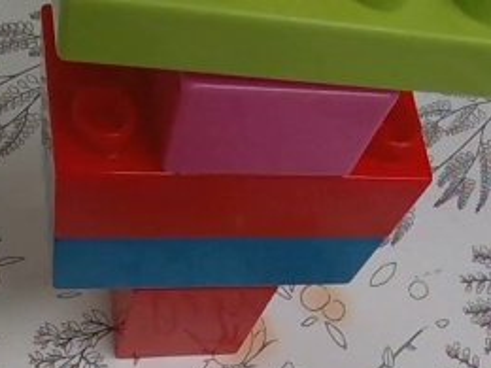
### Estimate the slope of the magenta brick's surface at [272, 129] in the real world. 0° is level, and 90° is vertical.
86 deg

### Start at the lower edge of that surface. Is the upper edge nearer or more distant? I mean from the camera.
nearer

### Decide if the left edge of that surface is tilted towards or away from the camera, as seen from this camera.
towards

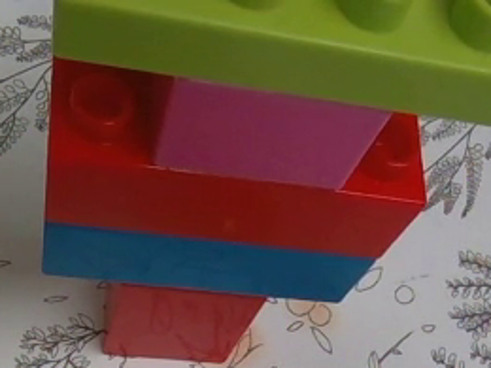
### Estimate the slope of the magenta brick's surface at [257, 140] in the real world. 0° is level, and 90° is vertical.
89 deg

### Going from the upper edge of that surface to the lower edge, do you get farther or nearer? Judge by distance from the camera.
farther

